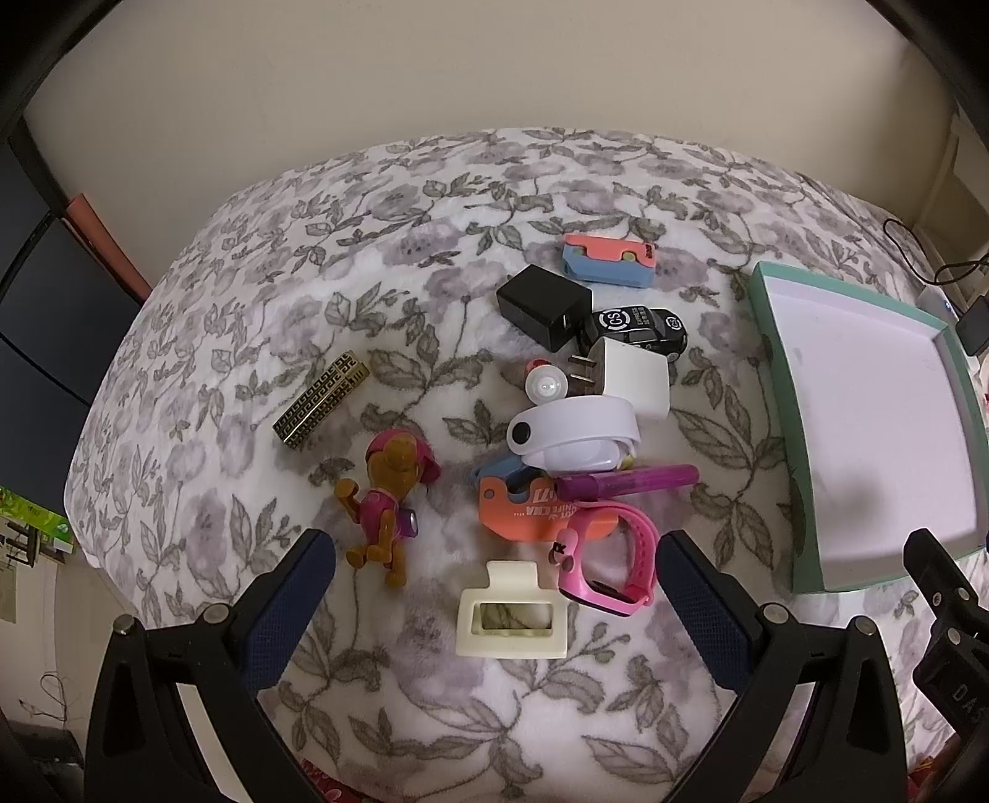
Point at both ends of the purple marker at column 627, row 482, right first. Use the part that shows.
column 698, row 471 and column 556, row 492

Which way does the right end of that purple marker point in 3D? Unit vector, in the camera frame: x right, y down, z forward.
x=0.97, y=-0.04, z=0.23

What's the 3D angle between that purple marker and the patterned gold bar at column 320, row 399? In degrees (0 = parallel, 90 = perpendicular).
41 degrees

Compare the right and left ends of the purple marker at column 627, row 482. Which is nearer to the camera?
left

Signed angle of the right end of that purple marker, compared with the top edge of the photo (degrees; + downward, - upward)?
-8

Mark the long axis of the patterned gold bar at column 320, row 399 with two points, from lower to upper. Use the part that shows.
column 281, row 440 and column 360, row 360

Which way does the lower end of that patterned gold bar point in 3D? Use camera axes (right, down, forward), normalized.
x=-0.68, y=0.69, z=-0.24

